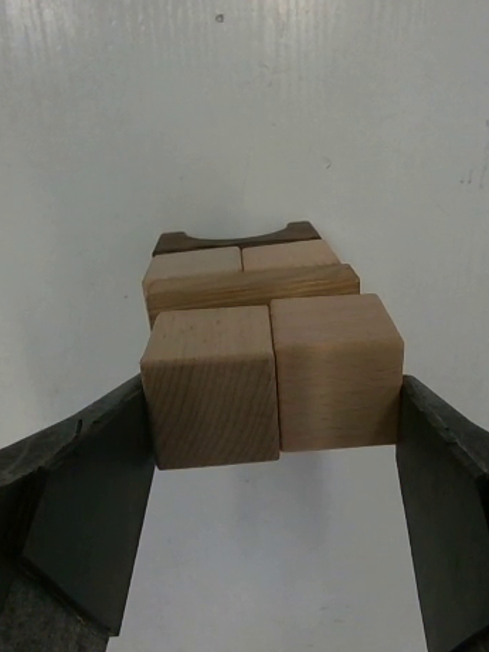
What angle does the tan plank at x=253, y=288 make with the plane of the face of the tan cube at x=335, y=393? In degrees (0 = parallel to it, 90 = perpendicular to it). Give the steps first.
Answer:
Ends: left x=146, y=300; right x=358, y=276
Axis, right to left (right, down, forward): (-0.99, 0.11, 0.03)
Other normal: (-0.01, 0.40, -0.91)
Result: 2°.
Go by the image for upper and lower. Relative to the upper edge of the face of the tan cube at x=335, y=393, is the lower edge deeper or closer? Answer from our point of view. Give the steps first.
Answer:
Normal (right, down, forward): (-0.01, 0.40, -0.91)
Result: Deeper.
